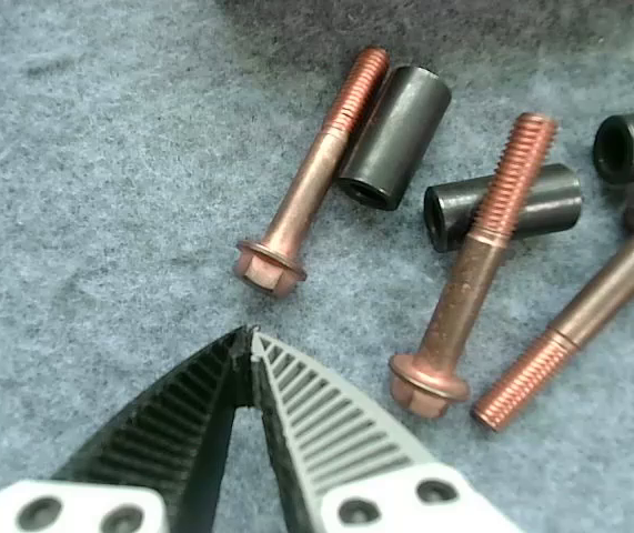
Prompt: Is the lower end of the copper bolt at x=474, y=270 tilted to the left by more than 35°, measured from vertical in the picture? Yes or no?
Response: no

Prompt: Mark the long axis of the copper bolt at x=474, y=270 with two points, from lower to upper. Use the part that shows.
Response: x=415, y=413 and x=538, y=115

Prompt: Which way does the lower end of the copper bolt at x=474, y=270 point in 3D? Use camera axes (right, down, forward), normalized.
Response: (-0.32, 0.93, 0.16)

